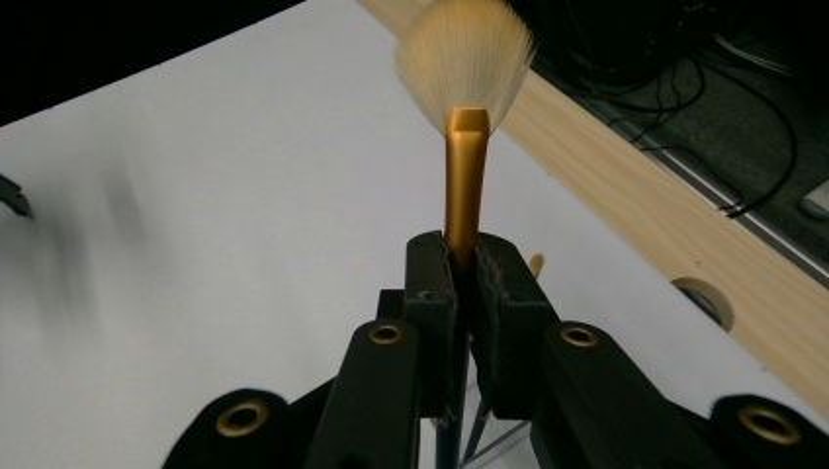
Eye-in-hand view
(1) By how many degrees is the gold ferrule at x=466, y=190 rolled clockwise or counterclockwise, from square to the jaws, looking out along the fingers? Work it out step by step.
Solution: Ends: lower x=458, y=270; upper x=473, y=108
Axis, upper to lower (right, down, forward): (-0.04, 0.91, 0.41)
Fingers: (-0.01, -0.31, 0.95)
Result: Clockwise by 2°.
